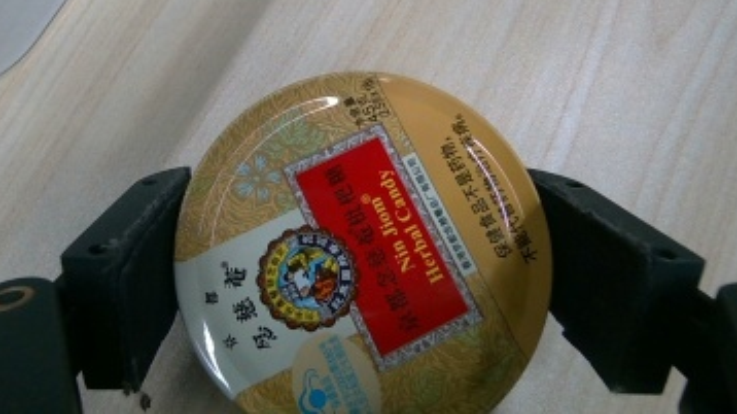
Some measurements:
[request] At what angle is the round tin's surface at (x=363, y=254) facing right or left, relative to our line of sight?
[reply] Right by 8 deg.
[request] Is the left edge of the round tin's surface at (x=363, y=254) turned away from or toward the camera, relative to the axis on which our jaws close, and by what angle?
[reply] Toward by 1 deg.
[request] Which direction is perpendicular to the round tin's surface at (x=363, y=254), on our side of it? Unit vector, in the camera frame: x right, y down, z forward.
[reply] x=0.14, y=-0.10, z=-0.98
